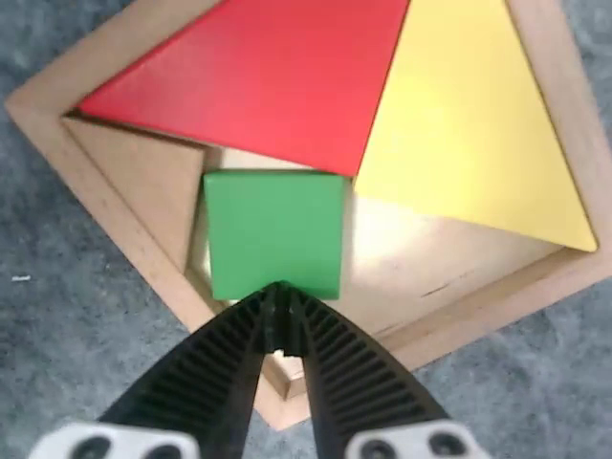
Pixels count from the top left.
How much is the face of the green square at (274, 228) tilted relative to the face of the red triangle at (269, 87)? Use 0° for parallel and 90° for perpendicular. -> 1 degree
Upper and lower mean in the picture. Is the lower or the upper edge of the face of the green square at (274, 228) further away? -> lower
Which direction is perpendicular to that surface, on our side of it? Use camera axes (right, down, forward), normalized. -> x=-0.01, y=0.34, z=-0.94
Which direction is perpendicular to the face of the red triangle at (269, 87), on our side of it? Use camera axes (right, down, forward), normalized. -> x=0.00, y=0.33, z=-0.94
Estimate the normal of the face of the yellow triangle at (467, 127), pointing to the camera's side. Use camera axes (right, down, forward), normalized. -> x=0.02, y=0.34, z=-0.94
